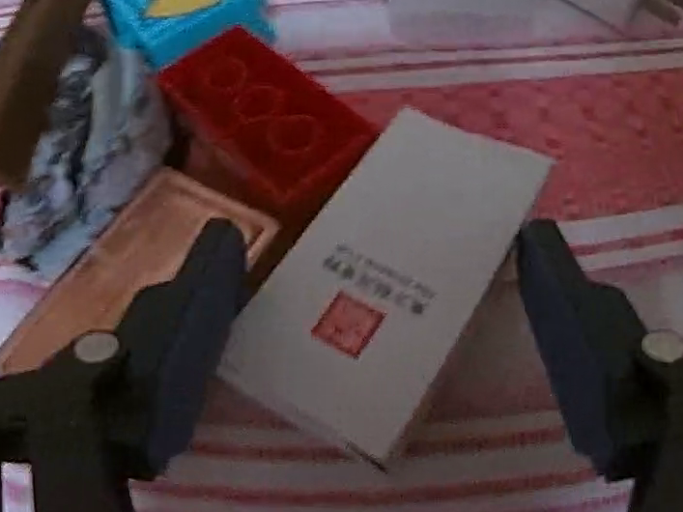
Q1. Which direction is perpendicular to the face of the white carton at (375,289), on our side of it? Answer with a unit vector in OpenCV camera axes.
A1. x=-0.13, y=-0.49, z=-0.86

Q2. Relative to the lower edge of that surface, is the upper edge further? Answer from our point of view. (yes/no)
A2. Yes.

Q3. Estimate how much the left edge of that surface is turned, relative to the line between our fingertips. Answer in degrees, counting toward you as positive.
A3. -5

